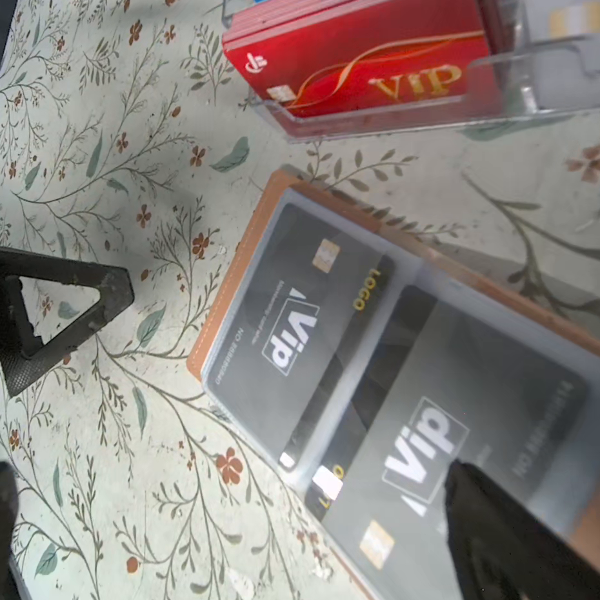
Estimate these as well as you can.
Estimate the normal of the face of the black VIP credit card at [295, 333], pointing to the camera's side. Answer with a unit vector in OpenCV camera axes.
[-0.54, -0.07, -0.84]
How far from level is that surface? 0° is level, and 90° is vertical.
1 degree
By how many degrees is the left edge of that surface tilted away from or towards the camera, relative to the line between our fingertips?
away by 42 degrees
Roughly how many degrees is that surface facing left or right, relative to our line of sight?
left by 34 degrees
